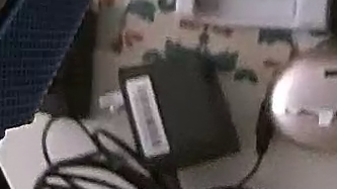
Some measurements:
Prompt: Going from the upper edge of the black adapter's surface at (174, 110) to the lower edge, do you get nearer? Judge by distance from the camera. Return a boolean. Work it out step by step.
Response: Normal (right, down, forward): x=-0.27, y=-0.18, z=-0.95
Result: true

